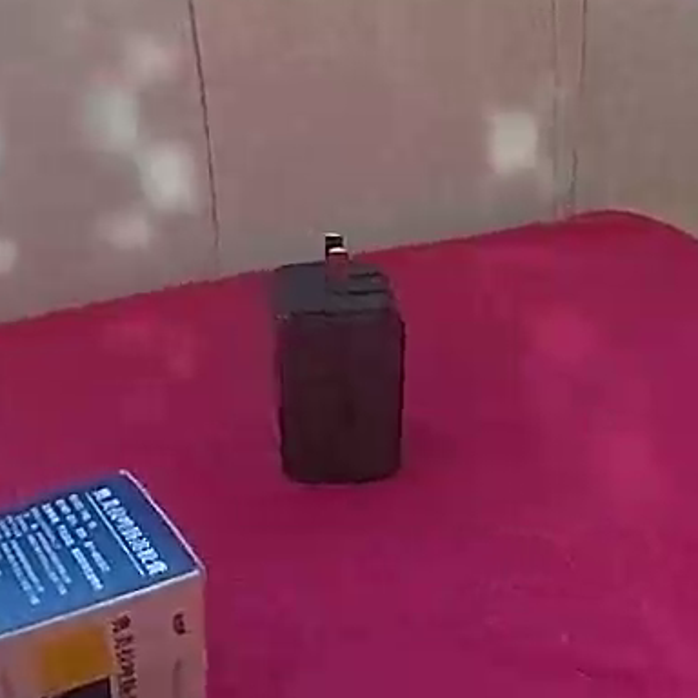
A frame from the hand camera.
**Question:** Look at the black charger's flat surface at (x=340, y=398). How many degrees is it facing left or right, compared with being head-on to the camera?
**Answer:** 8 degrees right

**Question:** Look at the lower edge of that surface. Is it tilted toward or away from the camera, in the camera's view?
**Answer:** Away from the camera

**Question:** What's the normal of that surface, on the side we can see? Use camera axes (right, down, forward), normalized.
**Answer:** x=0.13, y=0.45, z=-0.88

